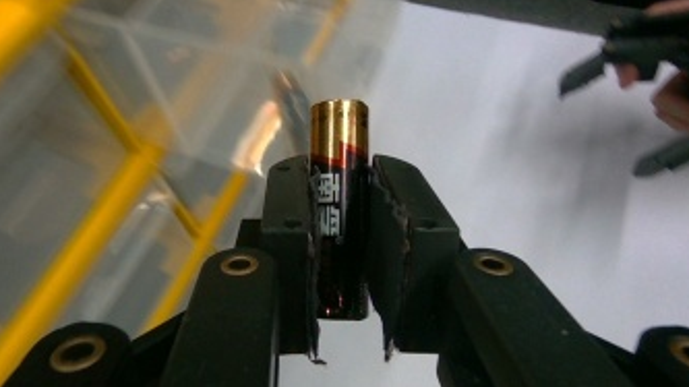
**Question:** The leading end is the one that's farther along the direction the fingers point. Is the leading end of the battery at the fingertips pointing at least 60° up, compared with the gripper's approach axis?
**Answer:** yep

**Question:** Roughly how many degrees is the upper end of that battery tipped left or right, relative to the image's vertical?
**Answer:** left by 2°

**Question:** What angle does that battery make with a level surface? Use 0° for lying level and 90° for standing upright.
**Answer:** 32°

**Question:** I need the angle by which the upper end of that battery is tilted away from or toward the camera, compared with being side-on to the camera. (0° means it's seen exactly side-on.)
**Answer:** toward by 5°

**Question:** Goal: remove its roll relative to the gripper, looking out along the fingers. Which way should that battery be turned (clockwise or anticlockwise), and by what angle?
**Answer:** turn it clockwise by 2°

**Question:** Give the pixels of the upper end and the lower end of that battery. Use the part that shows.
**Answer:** (338, 100) and (345, 319)

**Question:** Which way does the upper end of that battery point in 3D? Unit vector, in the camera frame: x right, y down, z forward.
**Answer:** [-0.03, -1.00, -0.04]

